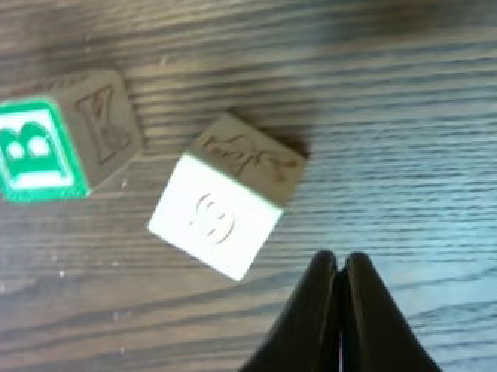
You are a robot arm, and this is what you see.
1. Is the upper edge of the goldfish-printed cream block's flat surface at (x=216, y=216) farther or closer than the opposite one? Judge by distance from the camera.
closer
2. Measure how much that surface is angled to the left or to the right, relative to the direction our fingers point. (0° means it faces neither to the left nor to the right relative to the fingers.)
9 degrees left
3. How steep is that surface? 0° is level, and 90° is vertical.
3 degrees
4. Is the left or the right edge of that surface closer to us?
right
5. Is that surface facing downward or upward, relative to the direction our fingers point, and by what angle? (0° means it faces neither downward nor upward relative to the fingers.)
7 degrees up
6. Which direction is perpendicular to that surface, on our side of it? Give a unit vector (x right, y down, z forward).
(-0.33, 0.45, -0.83)
